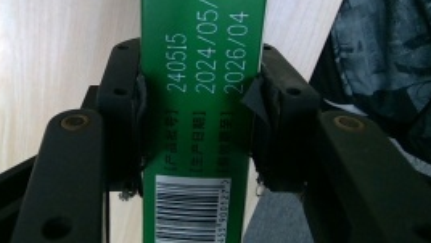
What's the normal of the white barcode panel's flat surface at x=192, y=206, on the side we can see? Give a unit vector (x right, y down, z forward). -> x=0.11, y=0.44, z=-0.89
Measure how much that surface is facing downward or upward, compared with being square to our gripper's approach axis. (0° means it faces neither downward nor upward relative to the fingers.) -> Up by 4 degrees.
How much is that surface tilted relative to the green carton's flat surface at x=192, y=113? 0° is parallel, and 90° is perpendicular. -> 1 degree.
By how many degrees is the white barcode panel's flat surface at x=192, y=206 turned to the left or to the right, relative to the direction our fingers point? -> Left by 2 degrees.
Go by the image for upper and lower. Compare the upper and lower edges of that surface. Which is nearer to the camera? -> Upper.
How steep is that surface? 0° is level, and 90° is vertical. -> 5 degrees.
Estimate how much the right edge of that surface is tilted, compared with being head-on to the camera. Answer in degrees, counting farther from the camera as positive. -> 3
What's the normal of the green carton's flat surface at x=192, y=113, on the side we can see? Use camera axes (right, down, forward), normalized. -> x=0.11, y=0.44, z=-0.89
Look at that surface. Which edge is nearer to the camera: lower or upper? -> Upper.
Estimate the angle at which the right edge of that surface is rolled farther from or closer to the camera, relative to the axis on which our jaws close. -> Closer by 2 degrees.
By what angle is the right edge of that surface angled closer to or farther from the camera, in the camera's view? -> Farther by 3 degrees.
